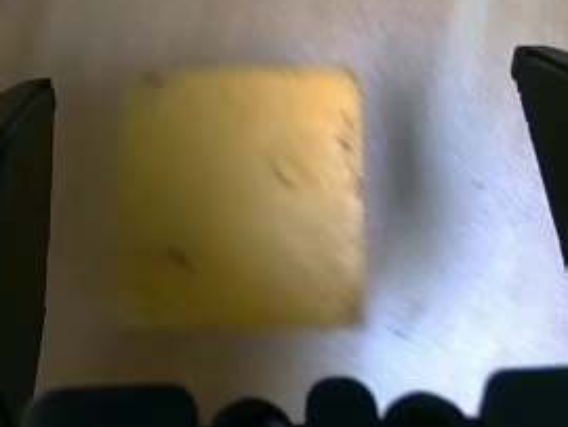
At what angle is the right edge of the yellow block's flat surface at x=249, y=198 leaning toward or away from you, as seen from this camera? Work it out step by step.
Normal (right, down, forward): x=0.09, y=0.04, z=-1.00
Result: away by 3°
